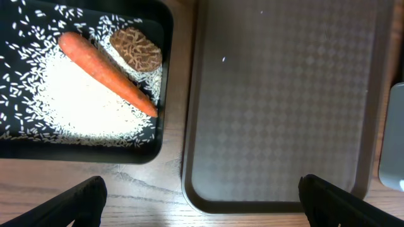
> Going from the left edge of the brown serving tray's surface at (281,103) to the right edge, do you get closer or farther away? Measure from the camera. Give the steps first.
Normal (right, down, forward): x=0.17, y=0.06, z=-0.98
Result: Farther away.
